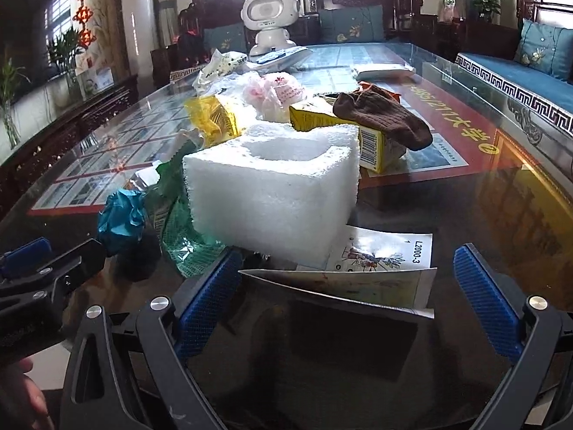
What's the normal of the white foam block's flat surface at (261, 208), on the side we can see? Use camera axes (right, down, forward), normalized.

x=-0.39, y=0.38, z=-0.84

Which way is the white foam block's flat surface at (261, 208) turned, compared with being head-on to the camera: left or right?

left

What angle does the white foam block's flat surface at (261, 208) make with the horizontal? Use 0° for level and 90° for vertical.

71°

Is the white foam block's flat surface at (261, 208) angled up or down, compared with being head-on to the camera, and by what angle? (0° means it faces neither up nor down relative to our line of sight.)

24° down

